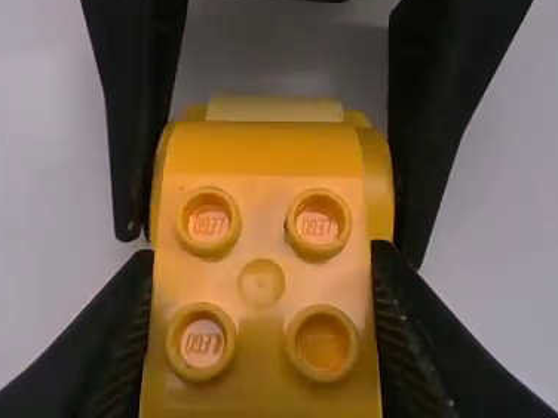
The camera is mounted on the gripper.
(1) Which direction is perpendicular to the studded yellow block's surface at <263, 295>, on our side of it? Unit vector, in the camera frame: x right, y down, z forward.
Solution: [0.03, -0.23, -0.97]
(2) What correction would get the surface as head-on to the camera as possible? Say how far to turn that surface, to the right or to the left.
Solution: 0 deg
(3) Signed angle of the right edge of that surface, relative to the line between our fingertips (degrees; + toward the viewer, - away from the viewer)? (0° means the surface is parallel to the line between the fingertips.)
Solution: 0
